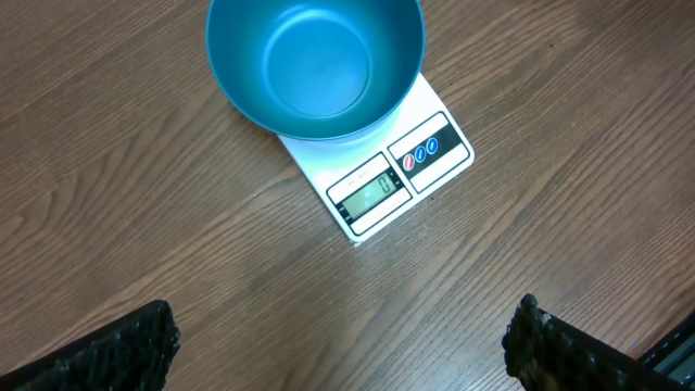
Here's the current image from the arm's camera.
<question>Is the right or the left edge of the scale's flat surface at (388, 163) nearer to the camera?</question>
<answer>Left.</answer>
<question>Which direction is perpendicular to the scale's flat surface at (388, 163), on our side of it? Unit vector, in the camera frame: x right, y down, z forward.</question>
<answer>x=0.10, y=0.00, z=-1.00</answer>
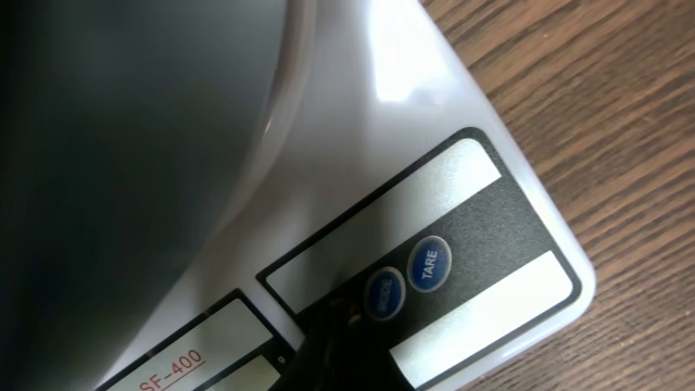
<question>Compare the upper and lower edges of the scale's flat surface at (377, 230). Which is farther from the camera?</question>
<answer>Lower.</answer>
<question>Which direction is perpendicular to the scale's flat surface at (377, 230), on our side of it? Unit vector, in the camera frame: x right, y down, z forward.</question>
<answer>x=-0.03, y=0.22, z=-0.97</answer>
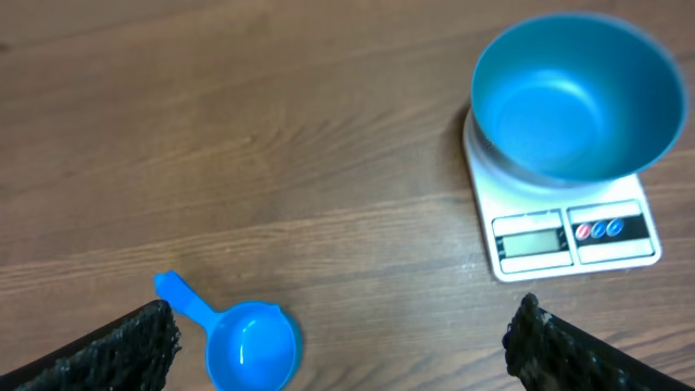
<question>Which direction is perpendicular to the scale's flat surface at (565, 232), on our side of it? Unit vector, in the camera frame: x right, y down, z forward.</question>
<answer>x=-0.14, y=-0.21, z=-0.97</answer>
